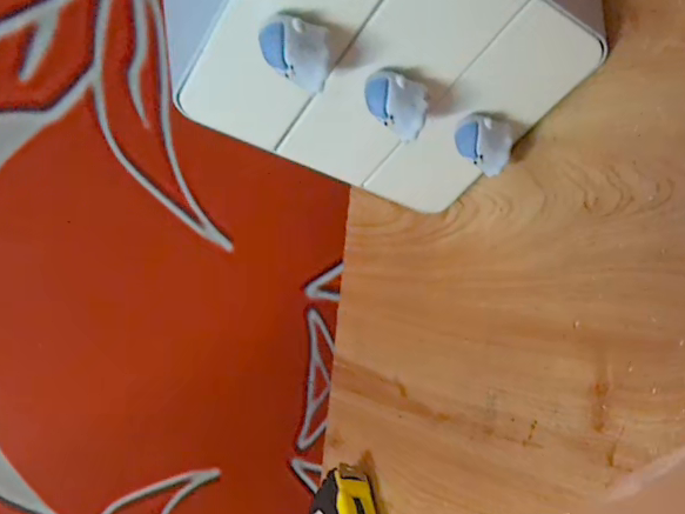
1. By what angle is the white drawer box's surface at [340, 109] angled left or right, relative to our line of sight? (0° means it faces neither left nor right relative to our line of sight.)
Right by 3 degrees
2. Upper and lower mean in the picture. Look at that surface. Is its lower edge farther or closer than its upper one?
Farther
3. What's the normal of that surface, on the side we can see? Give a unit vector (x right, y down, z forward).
x=0.04, y=0.88, z=-0.47
